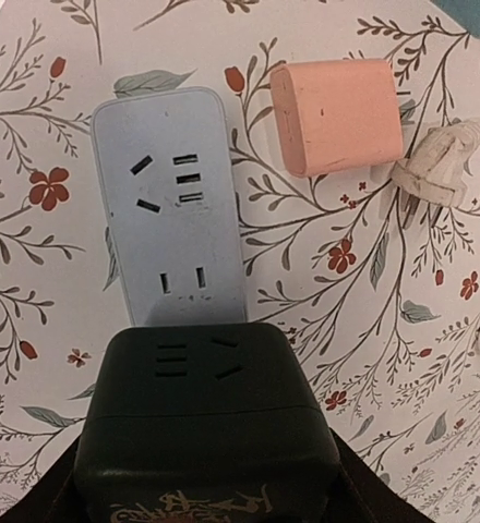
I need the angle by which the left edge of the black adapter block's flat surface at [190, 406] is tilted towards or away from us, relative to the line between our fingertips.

Away from us by 1°.

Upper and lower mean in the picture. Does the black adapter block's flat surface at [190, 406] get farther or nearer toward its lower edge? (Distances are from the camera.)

Nearer.

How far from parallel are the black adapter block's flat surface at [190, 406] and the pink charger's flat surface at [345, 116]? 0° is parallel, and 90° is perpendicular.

88°.

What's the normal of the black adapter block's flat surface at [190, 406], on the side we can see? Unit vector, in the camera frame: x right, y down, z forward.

(-0.01, -0.93, -0.37)

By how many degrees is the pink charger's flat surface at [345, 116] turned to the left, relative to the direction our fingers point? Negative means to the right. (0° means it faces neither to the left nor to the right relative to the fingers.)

-6

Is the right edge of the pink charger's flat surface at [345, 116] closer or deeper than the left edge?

Deeper.

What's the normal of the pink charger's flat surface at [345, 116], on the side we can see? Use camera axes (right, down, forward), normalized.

(0.20, 0.34, -0.92)

